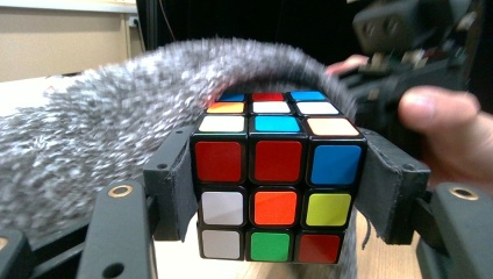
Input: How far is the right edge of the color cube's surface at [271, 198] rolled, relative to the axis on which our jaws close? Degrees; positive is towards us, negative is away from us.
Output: 2
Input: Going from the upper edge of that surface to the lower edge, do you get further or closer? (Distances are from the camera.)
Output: further
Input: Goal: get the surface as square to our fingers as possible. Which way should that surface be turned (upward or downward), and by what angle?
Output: turn it 5 degrees upward
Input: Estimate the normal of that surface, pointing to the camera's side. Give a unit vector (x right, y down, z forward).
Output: [-0.04, 0.39, -0.92]
